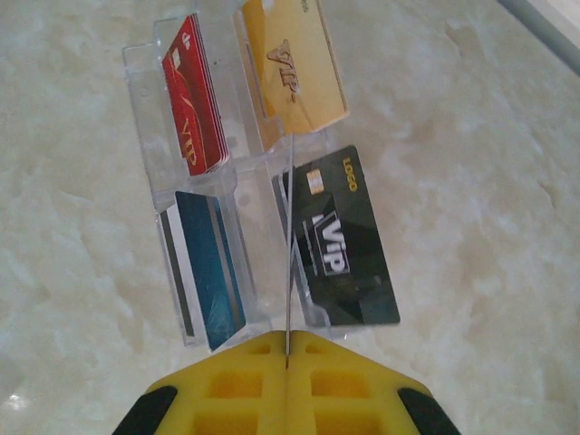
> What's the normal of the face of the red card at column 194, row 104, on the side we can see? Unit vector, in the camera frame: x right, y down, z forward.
[-0.76, 0.14, -0.63]
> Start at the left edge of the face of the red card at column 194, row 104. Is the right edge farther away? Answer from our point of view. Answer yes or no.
No.
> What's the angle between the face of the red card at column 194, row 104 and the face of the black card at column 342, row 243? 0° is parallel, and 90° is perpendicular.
13°.
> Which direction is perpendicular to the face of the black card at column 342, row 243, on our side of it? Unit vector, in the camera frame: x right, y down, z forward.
[-0.61, 0.08, -0.79]
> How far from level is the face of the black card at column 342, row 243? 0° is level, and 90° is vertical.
50°.
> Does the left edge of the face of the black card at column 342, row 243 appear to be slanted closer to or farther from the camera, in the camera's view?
Farther.
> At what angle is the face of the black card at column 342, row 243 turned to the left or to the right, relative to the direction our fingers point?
40° left.
